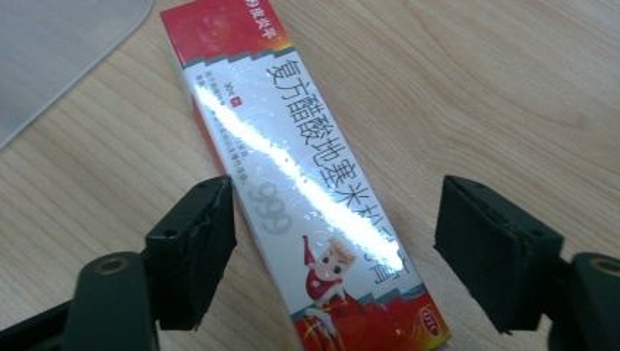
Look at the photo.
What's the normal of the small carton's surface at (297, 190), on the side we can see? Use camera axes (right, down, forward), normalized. x=0.03, y=-0.26, z=-0.97
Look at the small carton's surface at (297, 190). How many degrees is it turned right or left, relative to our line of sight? 0 degrees
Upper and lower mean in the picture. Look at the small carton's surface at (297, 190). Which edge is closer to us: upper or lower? Lower
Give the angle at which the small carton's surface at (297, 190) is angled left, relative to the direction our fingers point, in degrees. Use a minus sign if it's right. -1
